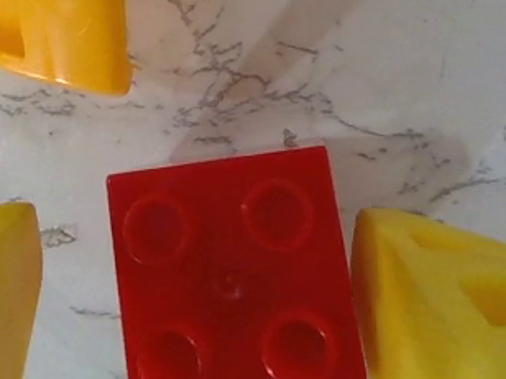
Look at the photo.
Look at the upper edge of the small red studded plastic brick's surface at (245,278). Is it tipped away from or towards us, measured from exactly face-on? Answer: towards us
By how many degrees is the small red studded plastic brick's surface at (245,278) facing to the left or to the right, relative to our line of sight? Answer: 7° to the left
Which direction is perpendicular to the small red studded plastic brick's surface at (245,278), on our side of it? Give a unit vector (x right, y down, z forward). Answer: (-0.10, 0.14, -0.99)
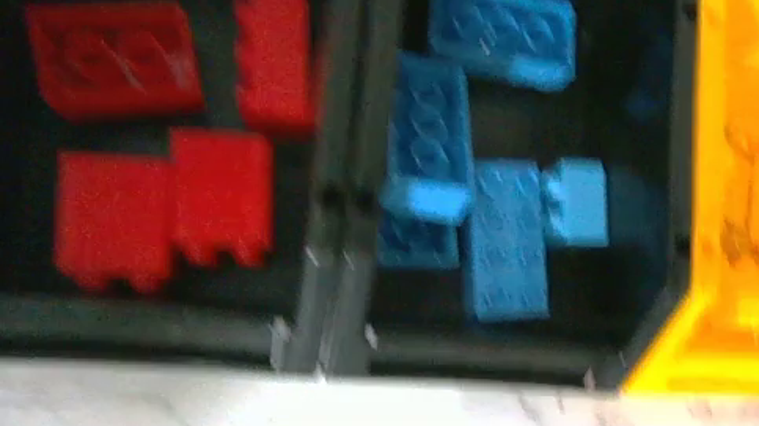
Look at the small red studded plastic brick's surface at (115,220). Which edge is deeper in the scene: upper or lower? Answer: the upper edge
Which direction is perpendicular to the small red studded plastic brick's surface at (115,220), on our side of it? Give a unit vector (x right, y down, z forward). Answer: (0.15, -0.17, -0.97)
